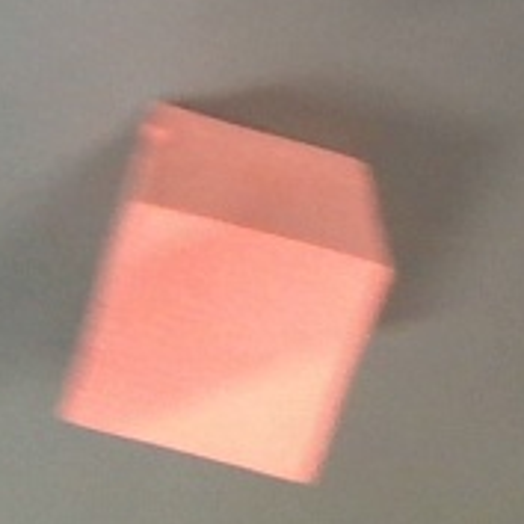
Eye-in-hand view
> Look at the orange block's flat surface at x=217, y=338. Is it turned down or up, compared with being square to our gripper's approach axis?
Down.
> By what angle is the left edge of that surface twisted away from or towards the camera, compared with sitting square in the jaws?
0 degrees.
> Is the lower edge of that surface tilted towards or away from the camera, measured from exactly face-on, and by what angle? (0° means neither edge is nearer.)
Away by 31 degrees.
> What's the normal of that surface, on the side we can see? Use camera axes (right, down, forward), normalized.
[-0.04, 0.46, -0.89]
